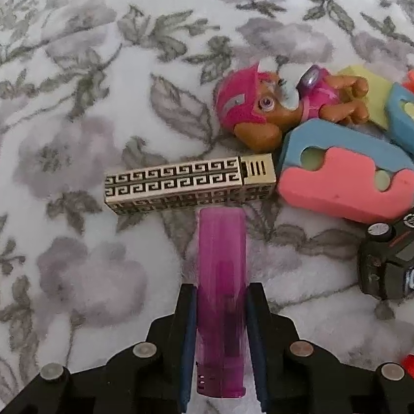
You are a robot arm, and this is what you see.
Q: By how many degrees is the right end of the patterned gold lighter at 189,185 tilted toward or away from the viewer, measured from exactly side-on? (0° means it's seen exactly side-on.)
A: 5° toward the viewer
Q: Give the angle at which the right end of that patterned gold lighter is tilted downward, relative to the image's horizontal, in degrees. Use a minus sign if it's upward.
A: -7
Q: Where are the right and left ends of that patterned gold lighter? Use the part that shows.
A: 275,175 and 103,197
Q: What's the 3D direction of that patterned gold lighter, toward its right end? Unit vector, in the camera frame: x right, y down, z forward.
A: x=0.99, y=-0.12, z=-0.03
